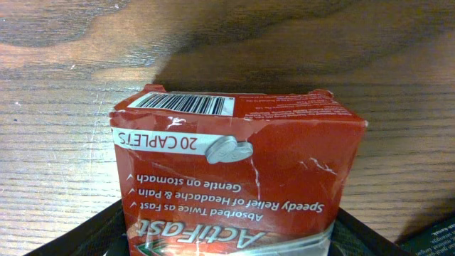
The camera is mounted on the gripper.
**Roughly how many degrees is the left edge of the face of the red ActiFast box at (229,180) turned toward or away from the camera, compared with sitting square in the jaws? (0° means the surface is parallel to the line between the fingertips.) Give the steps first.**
Normal (right, down, forward): [-0.03, 0.28, -0.96]
Line between the fingertips: [1.00, 0.01, 0.00]
Result: Away from the camera by 2°.

